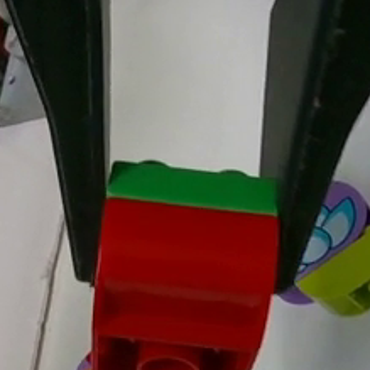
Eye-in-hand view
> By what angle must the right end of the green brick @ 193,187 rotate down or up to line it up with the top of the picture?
turn it 8 degrees up
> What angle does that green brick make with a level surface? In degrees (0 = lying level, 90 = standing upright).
34 degrees
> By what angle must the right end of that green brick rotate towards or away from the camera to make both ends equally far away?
turn it 1 degree towards the camera
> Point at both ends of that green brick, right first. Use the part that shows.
278,199 and 109,176
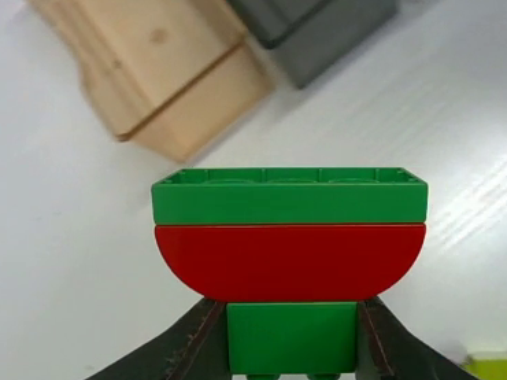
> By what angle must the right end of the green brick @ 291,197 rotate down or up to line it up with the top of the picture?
turn it 2 degrees down
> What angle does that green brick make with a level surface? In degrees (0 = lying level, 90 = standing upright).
14 degrees
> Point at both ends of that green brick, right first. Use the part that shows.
426,193 and 152,201
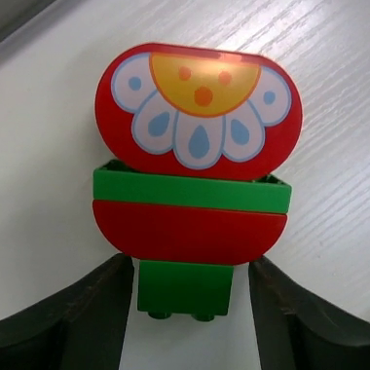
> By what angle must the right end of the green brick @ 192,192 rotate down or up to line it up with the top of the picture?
turn it 6 degrees up
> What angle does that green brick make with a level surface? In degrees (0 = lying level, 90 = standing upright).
2 degrees
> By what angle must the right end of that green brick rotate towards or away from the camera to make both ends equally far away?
turn it 1 degree towards the camera
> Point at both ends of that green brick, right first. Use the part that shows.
289,202 and 93,182
